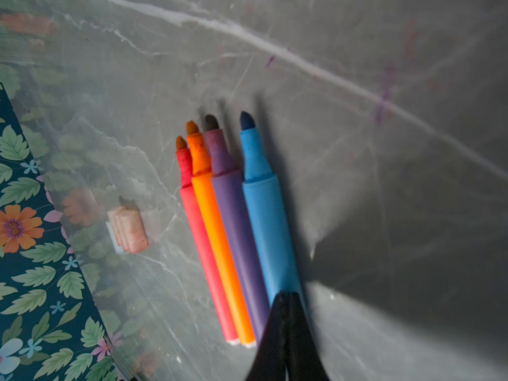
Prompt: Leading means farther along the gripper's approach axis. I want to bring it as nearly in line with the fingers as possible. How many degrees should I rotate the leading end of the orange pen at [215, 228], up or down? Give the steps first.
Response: Ends: upper [188, 121]; lower [247, 346]
Axis, lower to upper (right, down, forward): (-0.24, -0.96, -0.15)
Fingers: (0.11, -0.50, 0.86)
Result: turn it down by 71°

